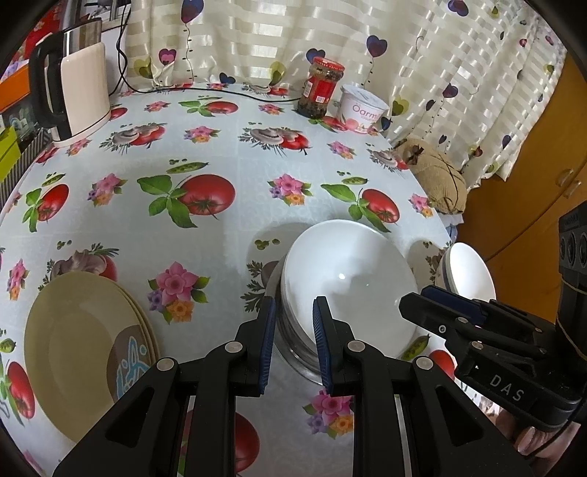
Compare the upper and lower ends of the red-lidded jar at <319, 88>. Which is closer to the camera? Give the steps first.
Ends: upper <330, 59>; lower <308, 117>
Axis, lower to upper (right, down, forward): x=0.26, y=-0.53, z=-0.80
Result: the upper end
